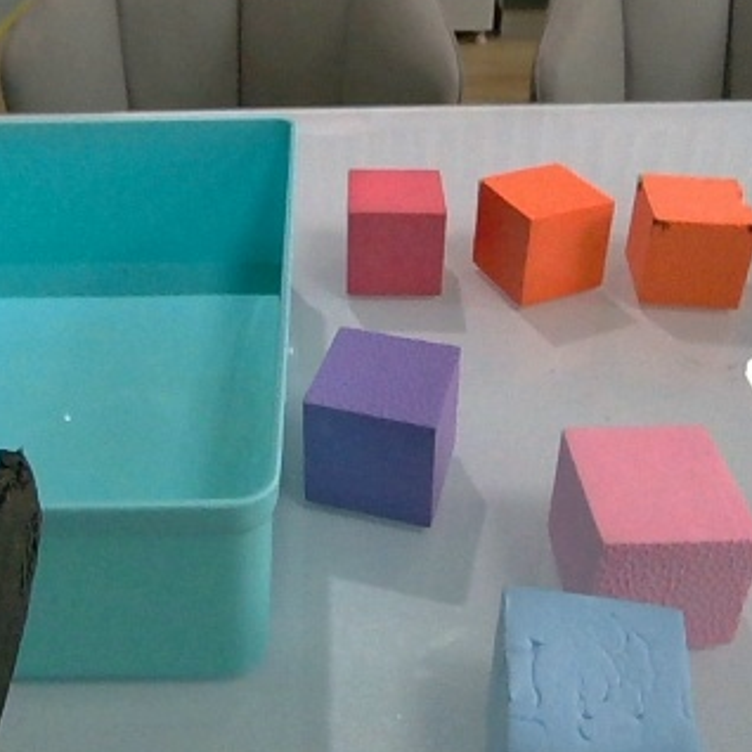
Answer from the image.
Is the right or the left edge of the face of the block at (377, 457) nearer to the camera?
right
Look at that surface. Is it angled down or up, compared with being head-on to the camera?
down
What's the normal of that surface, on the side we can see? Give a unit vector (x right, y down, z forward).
[-0.21, 0.64, -0.74]
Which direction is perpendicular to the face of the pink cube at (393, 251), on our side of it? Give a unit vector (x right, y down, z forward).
[0.05, 0.65, -0.76]
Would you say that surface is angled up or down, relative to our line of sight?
down
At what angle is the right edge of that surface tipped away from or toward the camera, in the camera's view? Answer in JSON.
{"direction": "away", "degrees": 4}
